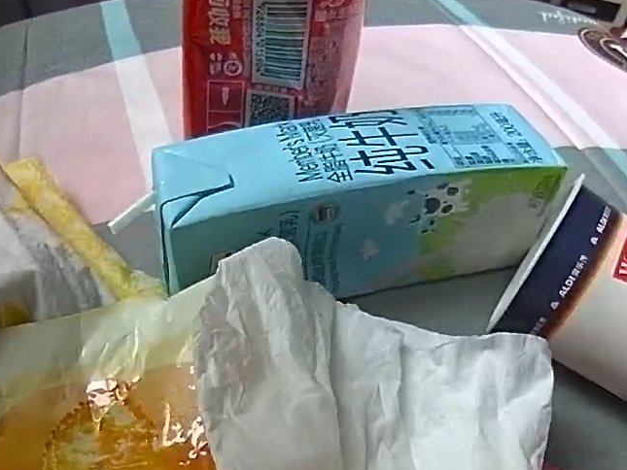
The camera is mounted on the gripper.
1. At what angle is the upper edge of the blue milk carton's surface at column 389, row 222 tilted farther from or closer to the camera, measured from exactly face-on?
45° closer
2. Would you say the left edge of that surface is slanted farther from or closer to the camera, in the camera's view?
closer
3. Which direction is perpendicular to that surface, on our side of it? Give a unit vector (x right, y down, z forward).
(0.31, 0.66, -0.69)
